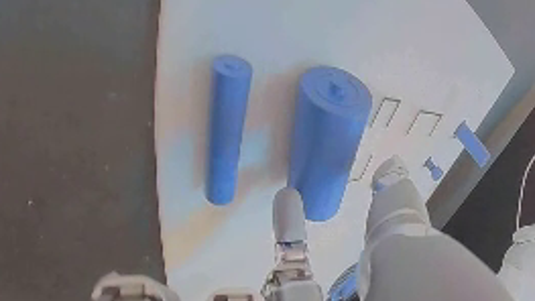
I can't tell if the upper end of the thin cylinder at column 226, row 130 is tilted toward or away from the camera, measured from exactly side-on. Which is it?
Toward

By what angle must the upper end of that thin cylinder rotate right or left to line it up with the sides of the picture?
Turn it left by 5°

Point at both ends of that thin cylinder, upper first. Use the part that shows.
column 234, row 55 and column 221, row 204

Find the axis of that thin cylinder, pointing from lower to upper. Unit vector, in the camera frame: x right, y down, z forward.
(0.18, -0.80, -0.57)

